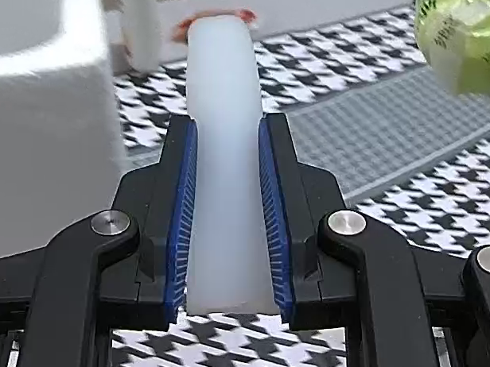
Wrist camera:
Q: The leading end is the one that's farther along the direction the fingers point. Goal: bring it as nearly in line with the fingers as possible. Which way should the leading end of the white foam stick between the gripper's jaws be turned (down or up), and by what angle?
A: Turn it 23 degrees down.
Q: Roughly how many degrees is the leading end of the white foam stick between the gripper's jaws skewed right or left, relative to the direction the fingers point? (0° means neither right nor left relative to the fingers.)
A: 3 degrees left.
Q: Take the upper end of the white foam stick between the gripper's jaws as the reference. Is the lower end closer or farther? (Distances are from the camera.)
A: Closer.
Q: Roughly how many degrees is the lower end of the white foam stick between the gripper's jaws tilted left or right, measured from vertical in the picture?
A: 4 degrees right.
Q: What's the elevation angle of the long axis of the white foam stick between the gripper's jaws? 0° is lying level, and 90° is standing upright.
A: 15 degrees.
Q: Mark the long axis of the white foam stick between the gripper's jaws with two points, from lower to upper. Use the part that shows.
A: (236, 315) and (214, 17)
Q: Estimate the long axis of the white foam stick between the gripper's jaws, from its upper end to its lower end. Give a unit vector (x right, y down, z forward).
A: (0.09, 0.86, -0.51)
